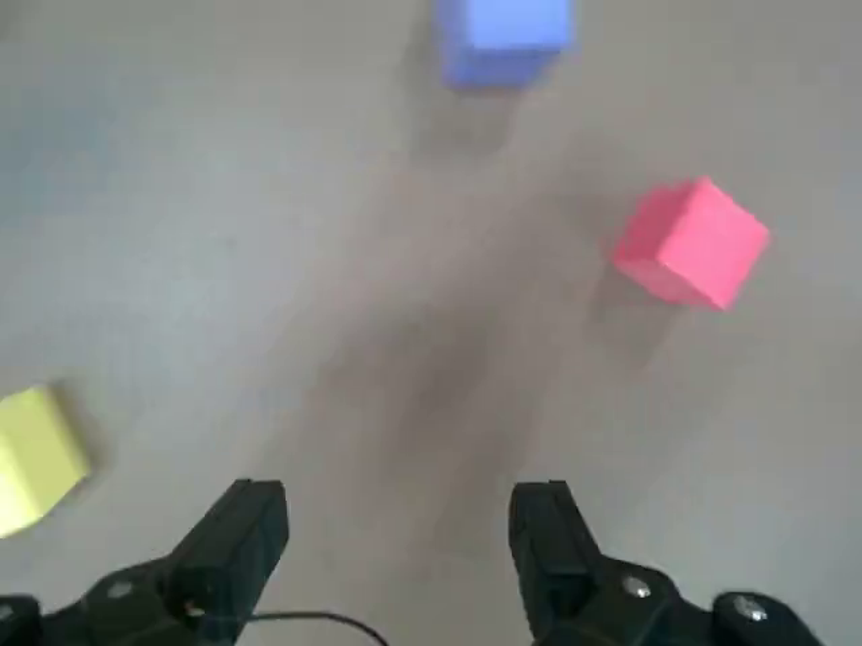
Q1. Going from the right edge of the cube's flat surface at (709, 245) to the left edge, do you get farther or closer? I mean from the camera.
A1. Closer

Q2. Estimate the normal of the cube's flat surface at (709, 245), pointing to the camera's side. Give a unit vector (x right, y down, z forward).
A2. (0.21, 0.09, -0.97)

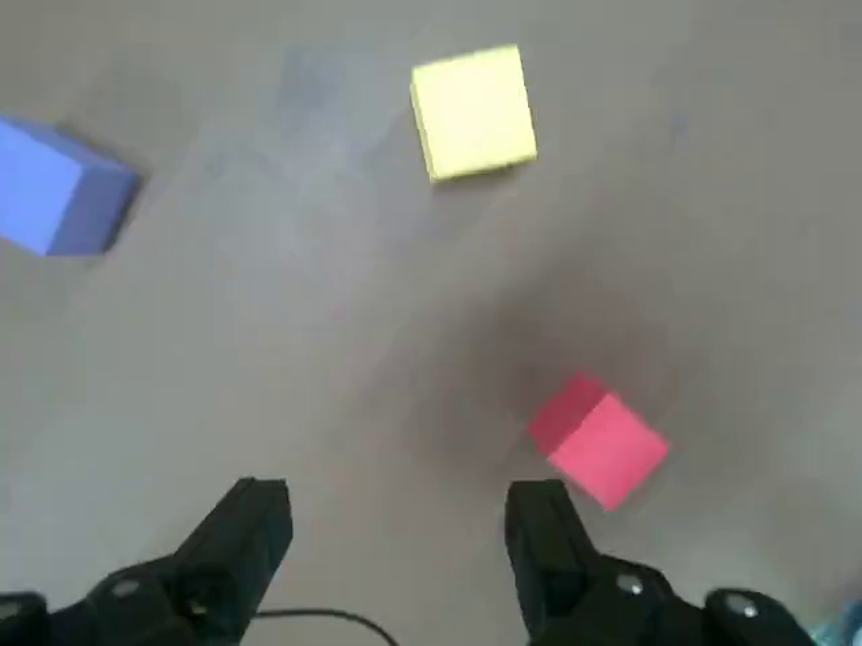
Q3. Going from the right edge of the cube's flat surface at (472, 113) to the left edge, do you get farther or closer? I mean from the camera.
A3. Closer

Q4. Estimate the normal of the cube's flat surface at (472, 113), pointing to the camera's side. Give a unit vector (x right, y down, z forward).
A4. (0.07, 0.19, -0.98)

